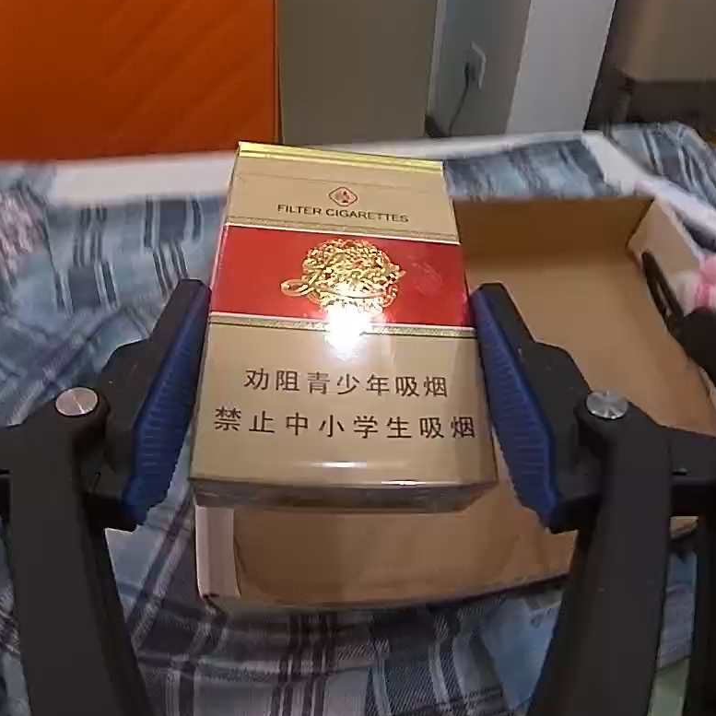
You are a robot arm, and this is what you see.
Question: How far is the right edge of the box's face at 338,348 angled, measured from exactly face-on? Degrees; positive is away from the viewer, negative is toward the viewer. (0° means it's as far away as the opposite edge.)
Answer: 7

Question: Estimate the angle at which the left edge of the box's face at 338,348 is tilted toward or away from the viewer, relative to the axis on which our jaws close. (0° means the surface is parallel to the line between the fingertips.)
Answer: 6° toward

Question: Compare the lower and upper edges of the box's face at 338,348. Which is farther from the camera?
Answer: upper

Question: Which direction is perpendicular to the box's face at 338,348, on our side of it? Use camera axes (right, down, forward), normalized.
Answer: x=0.14, y=-0.43, z=-0.89

